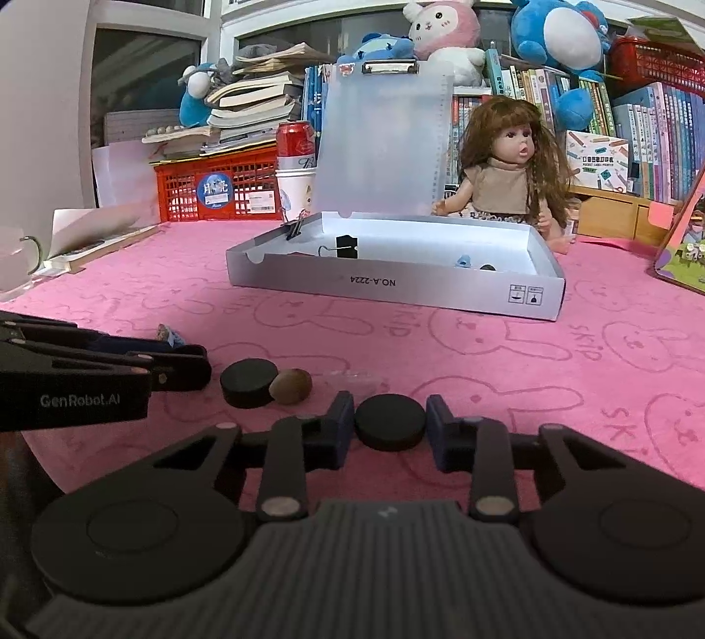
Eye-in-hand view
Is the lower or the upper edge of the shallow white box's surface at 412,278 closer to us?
upper
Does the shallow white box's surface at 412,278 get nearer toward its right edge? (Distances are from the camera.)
yes
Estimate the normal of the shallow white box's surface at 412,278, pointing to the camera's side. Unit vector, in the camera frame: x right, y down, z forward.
[-0.33, 0.42, -0.85]
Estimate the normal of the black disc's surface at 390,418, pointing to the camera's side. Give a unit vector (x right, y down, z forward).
[-0.03, -0.86, -0.50]
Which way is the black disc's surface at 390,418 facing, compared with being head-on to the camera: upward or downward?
up
